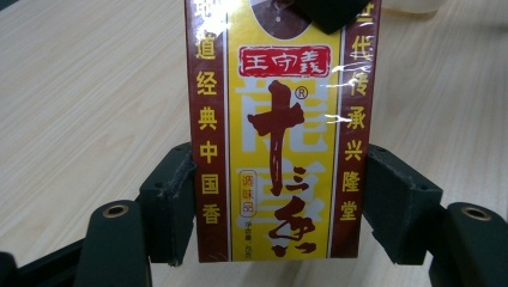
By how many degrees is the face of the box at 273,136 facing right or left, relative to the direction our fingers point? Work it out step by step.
Normal (right, down, forward): (0.00, 0.19, -0.98)
Fingers: (0.00, -0.30, 0.95)
Result: 0 deg
